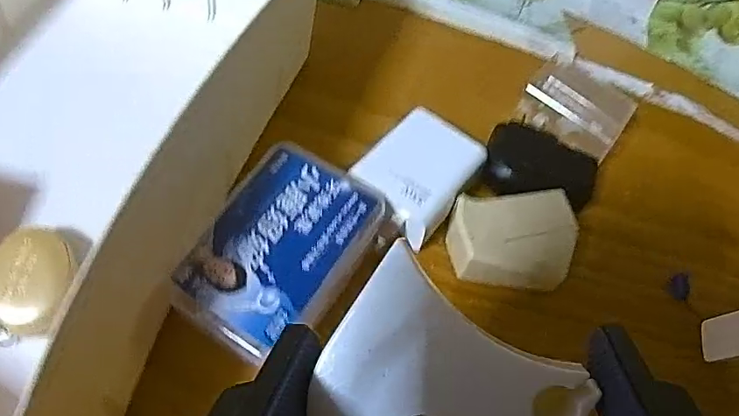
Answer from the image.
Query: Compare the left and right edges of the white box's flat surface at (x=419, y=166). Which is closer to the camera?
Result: Left
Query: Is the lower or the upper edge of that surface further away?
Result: Upper
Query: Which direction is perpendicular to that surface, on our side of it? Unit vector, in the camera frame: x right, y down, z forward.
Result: x=0.09, y=-0.52, z=-0.85
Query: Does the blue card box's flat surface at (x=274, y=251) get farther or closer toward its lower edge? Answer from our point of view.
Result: Closer
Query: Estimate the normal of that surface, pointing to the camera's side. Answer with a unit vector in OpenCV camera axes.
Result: x=0.11, y=-0.52, z=-0.85
